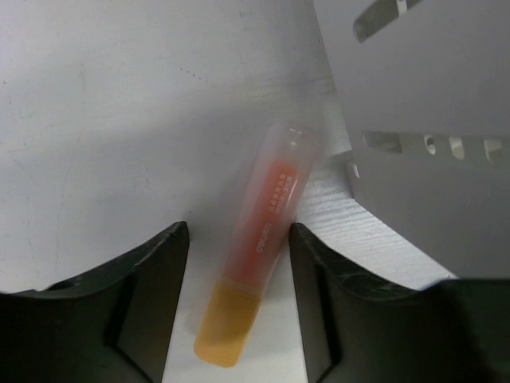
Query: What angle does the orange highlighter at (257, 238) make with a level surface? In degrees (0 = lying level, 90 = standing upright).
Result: 8°
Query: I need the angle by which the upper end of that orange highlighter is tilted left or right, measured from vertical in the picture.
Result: 18° right
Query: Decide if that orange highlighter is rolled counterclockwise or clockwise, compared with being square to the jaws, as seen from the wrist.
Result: Clockwise
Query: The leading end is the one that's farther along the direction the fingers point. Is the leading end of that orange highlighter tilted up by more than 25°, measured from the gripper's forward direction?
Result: Yes
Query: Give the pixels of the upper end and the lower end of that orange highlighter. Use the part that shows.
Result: (295, 122) and (215, 365)
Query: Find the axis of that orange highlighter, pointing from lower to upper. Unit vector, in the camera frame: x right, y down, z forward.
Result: (0.31, -0.95, -0.05)
